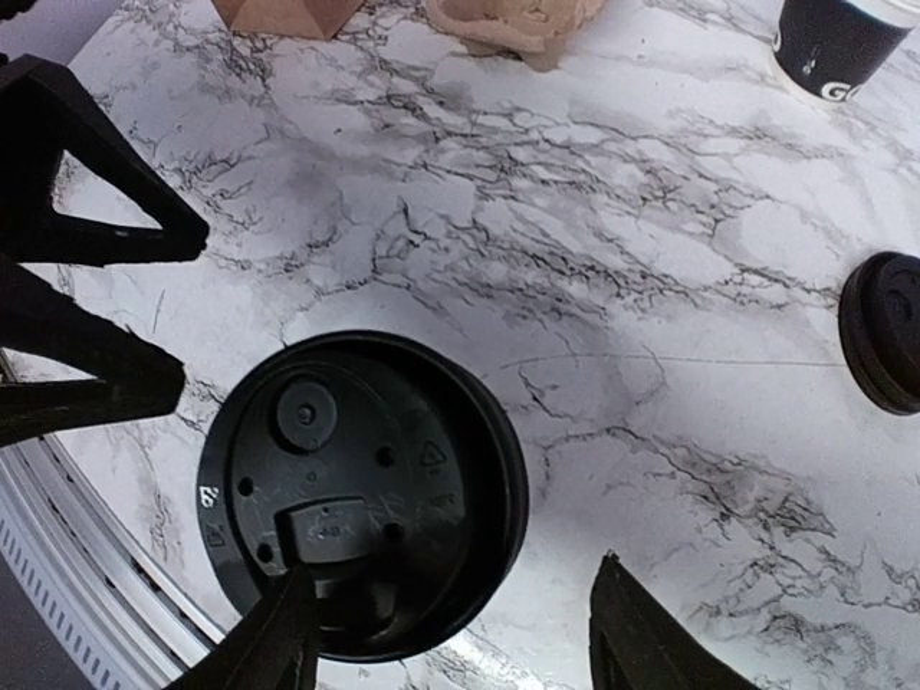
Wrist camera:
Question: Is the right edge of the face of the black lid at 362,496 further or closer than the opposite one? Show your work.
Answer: Normal (right, down, forward): x=-0.15, y=-0.17, z=-0.97
Result: Closer

